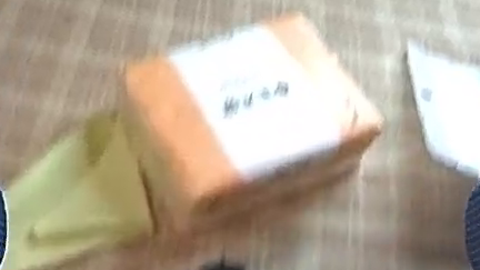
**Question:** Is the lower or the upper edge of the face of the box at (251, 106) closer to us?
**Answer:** Lower

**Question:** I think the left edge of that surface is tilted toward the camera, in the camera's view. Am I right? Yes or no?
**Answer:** Yes

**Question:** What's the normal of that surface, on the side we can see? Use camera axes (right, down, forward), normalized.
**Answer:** x=0.14, y=-0.57, z=-0.81

